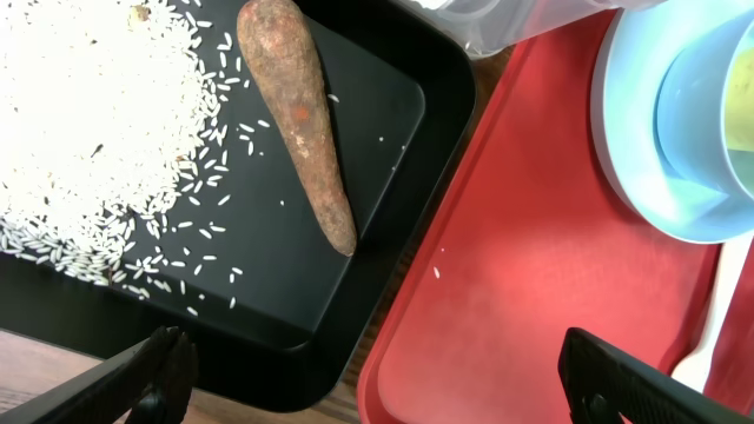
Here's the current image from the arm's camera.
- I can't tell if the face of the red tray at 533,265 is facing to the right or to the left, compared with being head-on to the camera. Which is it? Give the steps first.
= Normal (right, down, forward): (0.23, 0.14, -0.96)
Result: To the right.
